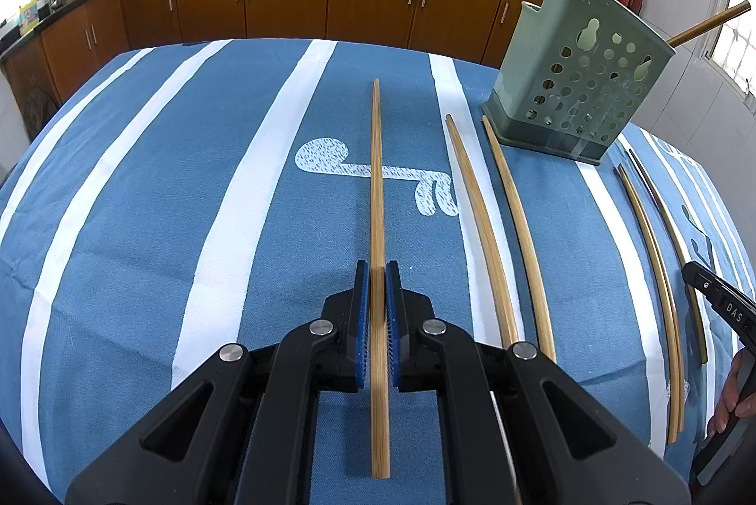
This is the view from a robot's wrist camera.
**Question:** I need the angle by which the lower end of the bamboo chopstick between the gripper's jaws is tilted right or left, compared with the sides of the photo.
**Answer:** 1 degree right

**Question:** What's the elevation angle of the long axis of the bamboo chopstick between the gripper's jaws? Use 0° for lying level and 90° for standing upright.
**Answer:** 1 degree

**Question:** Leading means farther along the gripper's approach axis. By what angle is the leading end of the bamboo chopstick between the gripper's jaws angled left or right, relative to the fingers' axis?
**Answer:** 1 degree left

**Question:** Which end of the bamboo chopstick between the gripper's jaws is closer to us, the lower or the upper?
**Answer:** lower

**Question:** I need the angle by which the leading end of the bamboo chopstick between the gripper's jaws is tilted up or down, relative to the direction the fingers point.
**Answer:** 35 degrees up

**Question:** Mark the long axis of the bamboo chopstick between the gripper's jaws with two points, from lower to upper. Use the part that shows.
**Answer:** (x=380, y=479) and (x=375, y=78)

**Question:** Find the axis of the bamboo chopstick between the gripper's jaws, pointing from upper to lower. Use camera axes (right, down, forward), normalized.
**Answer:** (0.01, 0.88, -0.48)

